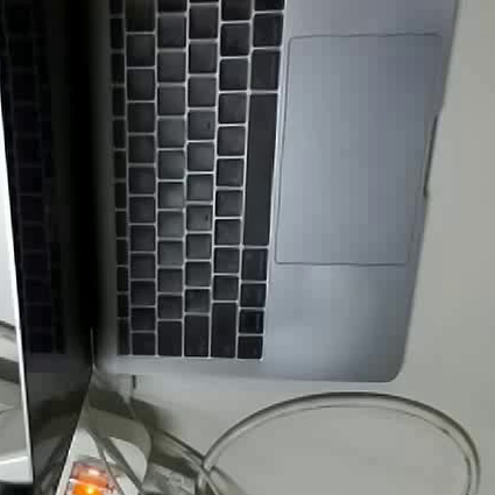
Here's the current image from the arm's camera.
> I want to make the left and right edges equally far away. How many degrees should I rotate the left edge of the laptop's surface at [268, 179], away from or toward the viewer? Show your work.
Normal (right, down, forward): [0.03, 0.29, -0.96]
Result: turn it 3° away from the viewer
